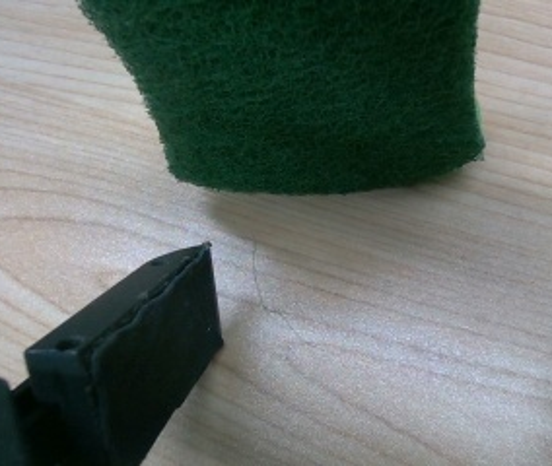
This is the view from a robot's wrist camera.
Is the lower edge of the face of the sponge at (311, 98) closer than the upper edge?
no

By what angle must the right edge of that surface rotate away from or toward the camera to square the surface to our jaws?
turn it toward the camera by 2 degrees

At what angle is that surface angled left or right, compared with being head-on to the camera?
left by 4 degrees

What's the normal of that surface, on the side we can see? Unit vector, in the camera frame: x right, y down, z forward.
x=-0.07, y=0.90, z=-0.42

